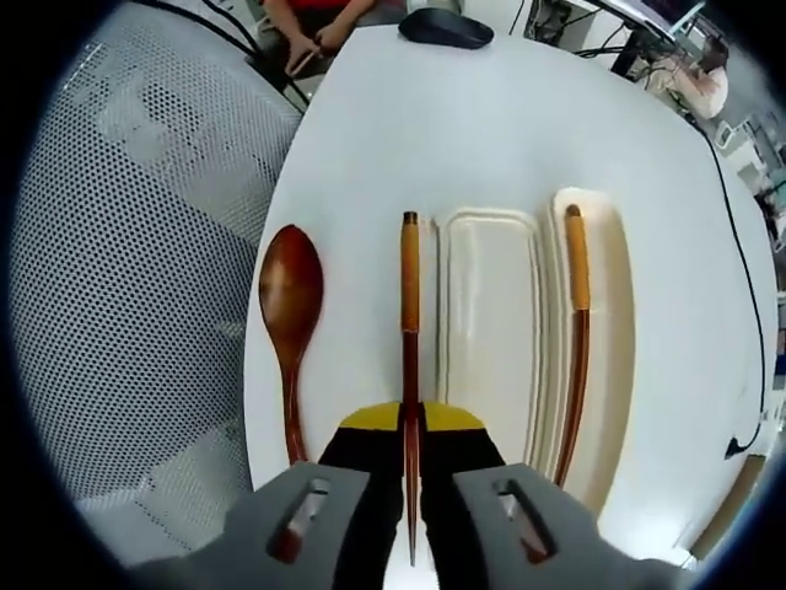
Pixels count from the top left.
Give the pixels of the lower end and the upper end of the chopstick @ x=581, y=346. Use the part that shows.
x=557, y=485 and x=570, y=205
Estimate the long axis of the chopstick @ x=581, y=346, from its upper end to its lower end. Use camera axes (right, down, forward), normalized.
(-0.08, 0.99, -0.15)
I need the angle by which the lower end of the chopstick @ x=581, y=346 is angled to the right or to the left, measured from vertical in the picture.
3° left
